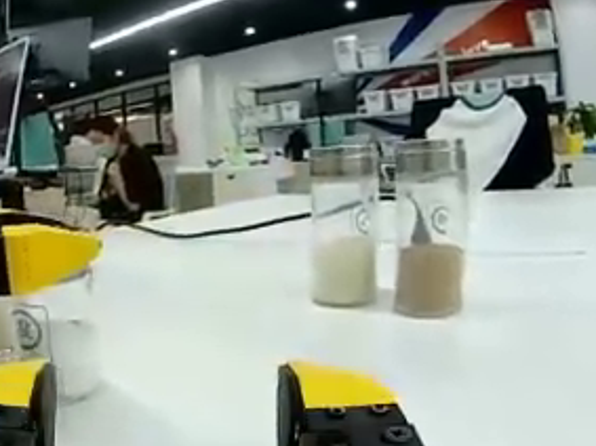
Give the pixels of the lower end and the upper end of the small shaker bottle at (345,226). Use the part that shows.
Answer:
(340,306) and (346,146)
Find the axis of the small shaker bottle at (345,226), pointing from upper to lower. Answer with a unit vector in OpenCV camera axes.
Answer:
(-0.02, 0.99, 0.17)
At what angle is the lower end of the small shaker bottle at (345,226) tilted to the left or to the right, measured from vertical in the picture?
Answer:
Left by 2 deg
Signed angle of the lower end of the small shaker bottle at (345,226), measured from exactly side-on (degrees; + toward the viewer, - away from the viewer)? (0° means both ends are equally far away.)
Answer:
-10
